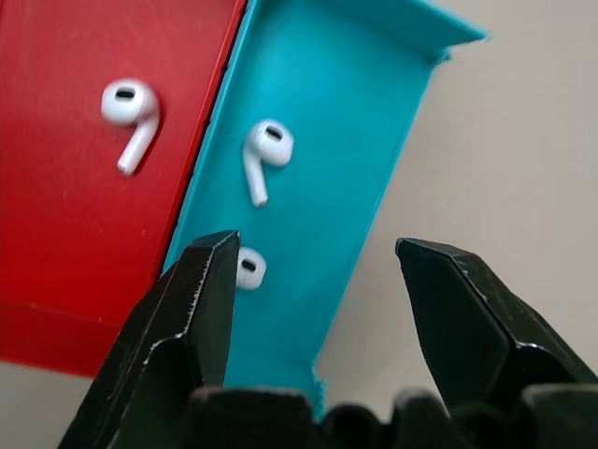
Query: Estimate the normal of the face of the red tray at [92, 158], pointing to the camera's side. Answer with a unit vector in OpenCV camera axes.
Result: [0.18, 0.19, -0.96]
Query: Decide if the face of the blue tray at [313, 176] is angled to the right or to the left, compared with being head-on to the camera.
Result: right
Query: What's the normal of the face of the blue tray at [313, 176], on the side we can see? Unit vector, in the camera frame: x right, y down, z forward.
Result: [0.19, 0.20, -0.96]
